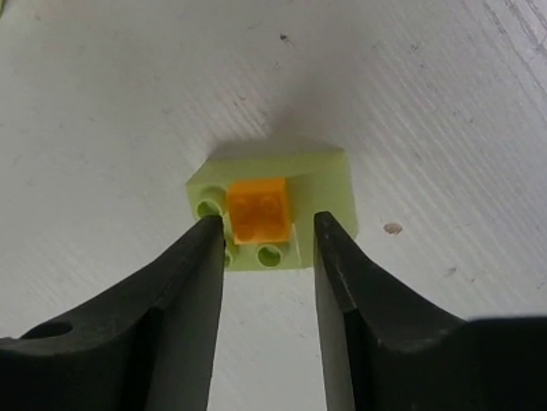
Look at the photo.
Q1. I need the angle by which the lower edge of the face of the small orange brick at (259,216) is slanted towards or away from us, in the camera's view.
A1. Away by 22 deg

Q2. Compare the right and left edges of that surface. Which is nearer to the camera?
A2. Right

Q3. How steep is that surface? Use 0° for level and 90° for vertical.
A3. 6 deg

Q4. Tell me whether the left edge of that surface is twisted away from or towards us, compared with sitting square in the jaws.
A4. Away

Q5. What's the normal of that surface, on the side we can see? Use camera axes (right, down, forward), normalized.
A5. [-0.21, 0.35, -0.91]

